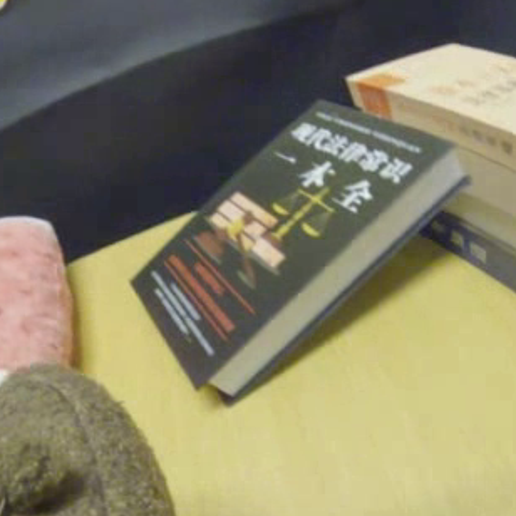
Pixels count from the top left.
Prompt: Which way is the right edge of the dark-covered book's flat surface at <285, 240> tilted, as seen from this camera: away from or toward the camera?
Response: toward

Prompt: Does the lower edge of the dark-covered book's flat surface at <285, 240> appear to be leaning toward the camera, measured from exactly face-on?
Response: yes

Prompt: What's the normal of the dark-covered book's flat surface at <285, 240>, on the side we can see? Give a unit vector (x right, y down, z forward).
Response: (-0.54, -0.52, -0.66)

